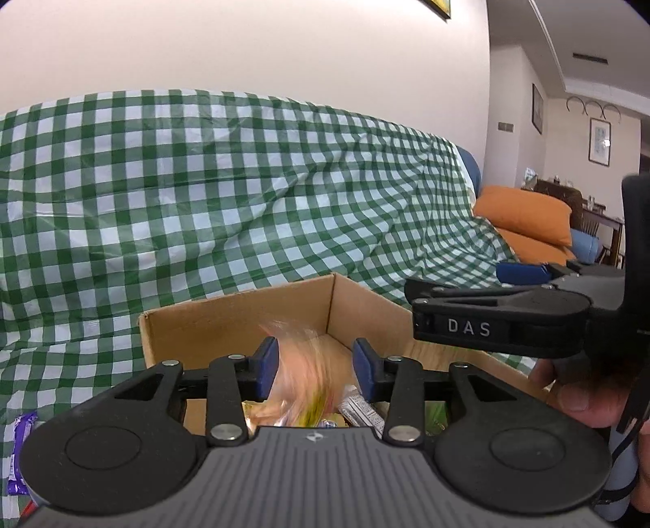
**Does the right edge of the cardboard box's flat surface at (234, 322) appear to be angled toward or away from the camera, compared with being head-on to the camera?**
away

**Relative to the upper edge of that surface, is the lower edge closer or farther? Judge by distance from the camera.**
farther

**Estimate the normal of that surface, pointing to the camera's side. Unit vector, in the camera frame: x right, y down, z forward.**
(0.60, 0.35, -0.72)

